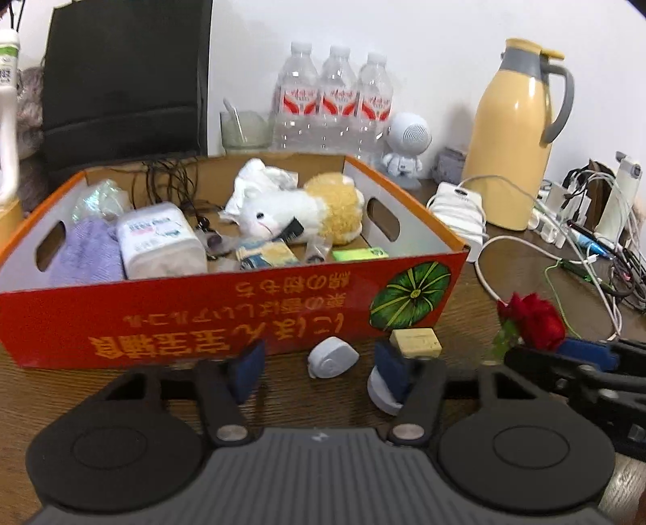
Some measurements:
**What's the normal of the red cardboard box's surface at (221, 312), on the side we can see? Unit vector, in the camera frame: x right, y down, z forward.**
[0.30, 0.60, -0.74]

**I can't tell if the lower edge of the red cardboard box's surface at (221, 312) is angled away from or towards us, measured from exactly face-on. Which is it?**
away

